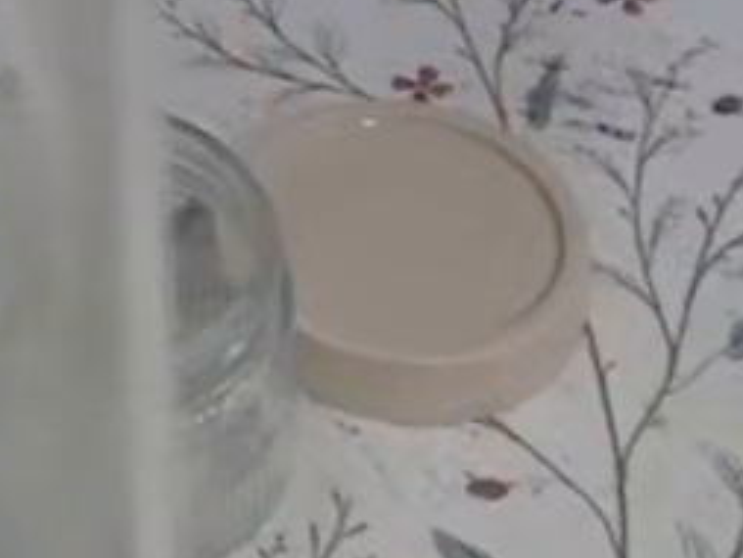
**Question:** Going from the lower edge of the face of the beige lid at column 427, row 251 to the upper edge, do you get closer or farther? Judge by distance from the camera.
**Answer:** farther

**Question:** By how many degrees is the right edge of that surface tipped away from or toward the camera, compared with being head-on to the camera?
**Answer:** away by 7°

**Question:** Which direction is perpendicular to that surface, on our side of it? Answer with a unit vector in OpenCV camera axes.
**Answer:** x=0.08, y=-0.67, z=-0.73

